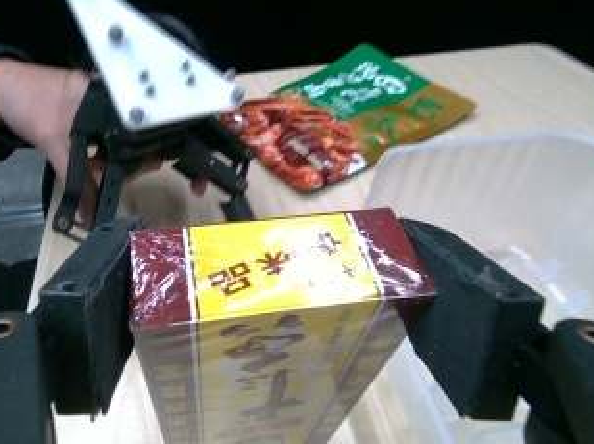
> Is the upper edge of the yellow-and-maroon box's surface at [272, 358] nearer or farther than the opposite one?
nearer
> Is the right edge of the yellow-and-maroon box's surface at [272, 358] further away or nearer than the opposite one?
further away
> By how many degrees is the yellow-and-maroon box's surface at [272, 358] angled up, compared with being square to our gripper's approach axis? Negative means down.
-28
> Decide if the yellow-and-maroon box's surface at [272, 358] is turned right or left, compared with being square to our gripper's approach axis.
right
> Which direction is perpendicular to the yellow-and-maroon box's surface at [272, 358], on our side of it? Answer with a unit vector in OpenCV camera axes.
x=0.25, y=0.72, z=-0.64
